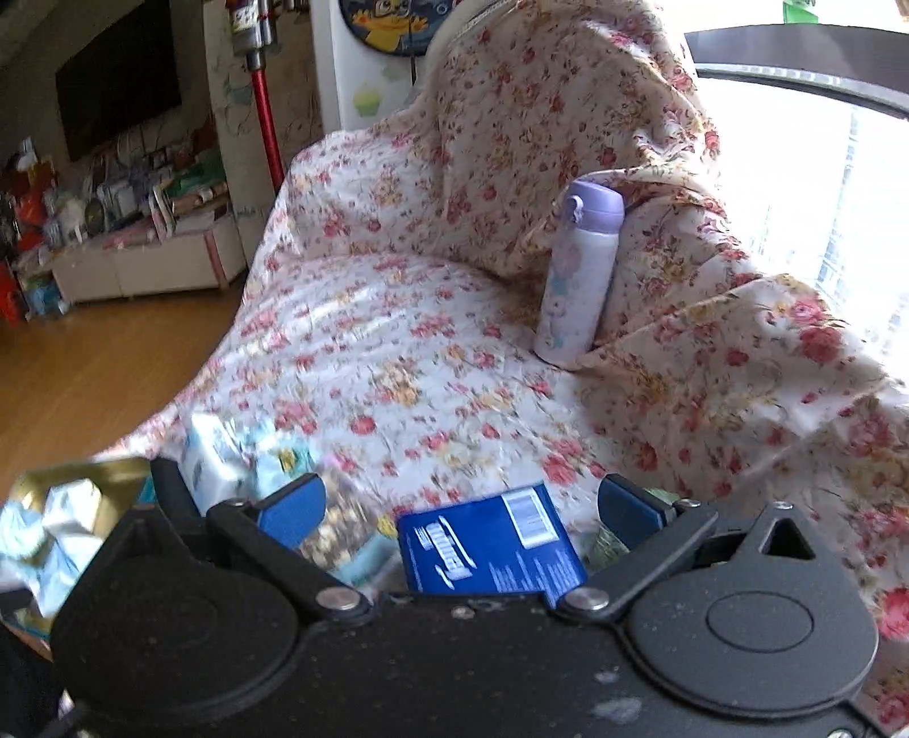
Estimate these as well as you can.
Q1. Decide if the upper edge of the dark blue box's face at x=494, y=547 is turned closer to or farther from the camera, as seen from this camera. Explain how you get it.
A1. Normal (right, down, forward): x=-0.06, y=-0.80, z=-0.60
Result: Farther from the camera.

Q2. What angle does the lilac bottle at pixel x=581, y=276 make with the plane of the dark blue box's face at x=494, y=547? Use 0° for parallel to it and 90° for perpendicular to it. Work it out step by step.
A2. Ends: upper x=602, y=184; lower x=558, y=367
Axis, lower to upper (right, down, forward): x=0.10, y=-0.82, z=-0.56
Other normal: x=-0.06, y=-0.80, z=-0.60
Result: 80°.

